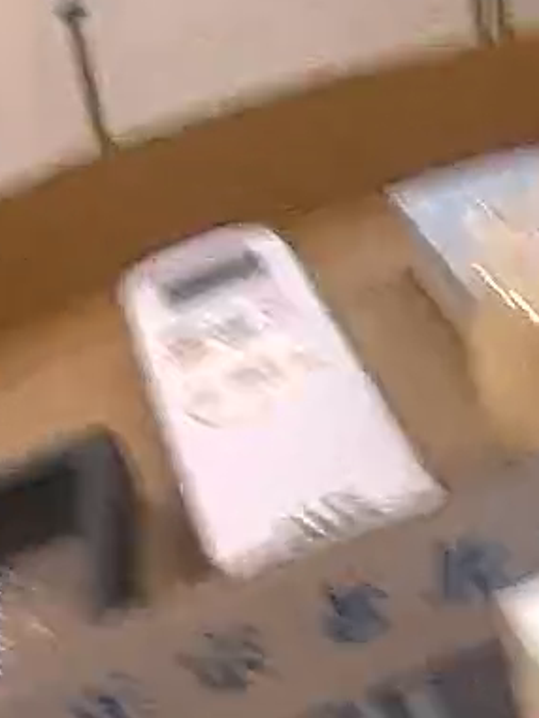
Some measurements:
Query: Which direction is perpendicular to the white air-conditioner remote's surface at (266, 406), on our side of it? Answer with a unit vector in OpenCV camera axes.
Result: x=-0.24, y=-0.82, z=-0.53
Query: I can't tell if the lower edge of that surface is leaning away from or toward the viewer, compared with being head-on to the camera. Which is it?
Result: Toward.
